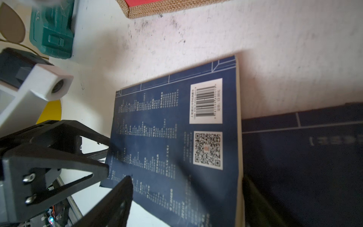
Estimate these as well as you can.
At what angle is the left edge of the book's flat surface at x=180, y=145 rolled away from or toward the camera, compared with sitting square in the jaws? away by 35°
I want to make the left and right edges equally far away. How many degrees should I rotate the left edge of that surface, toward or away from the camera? turn it toward the camera by 37°
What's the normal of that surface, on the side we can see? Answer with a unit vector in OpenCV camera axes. [-0.60, -0.07, -0.80]
